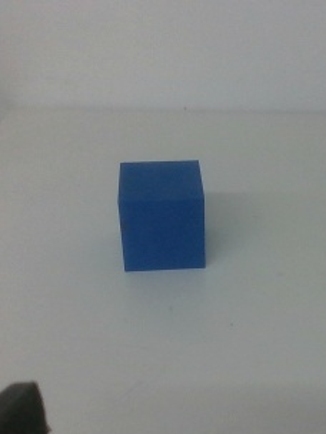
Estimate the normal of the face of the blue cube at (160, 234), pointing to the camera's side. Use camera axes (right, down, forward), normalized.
[0.03, 0.59, -0.81]
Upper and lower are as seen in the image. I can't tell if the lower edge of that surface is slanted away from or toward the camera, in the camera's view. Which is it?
away from the camera
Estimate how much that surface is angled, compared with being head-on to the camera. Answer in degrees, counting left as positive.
-2
